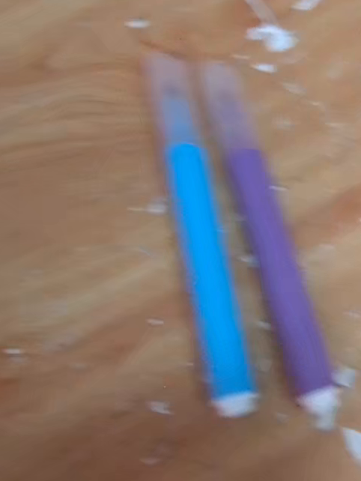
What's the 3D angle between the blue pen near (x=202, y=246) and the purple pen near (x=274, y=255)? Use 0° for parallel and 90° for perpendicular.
4°

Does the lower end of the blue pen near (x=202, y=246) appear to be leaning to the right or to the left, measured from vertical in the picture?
to the right

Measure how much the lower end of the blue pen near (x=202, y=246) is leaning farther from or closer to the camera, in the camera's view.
closer to the camera by 23°

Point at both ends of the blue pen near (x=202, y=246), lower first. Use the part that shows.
(x=238, y=416) and (x=161, y=53)

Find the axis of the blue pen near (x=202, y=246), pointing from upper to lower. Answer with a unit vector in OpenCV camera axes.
(0.16, 0.92, -0.37)

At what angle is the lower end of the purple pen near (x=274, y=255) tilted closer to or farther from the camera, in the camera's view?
closer to the camera by 22°

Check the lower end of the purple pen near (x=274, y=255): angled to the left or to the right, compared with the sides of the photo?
to the right

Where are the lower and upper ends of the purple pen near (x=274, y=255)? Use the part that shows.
(x=328, y=426) and (x=213, y=61)

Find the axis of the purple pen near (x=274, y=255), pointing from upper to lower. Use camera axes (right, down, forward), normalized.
(0.23, 0.89, -0.39)

